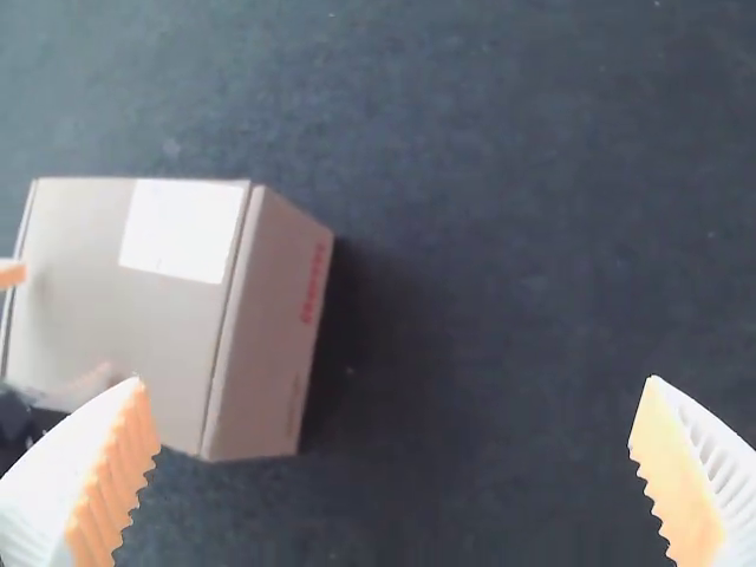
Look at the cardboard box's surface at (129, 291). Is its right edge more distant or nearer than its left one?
Nearer
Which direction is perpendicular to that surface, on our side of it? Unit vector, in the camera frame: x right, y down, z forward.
(-0.32, -0.19, -0.93)
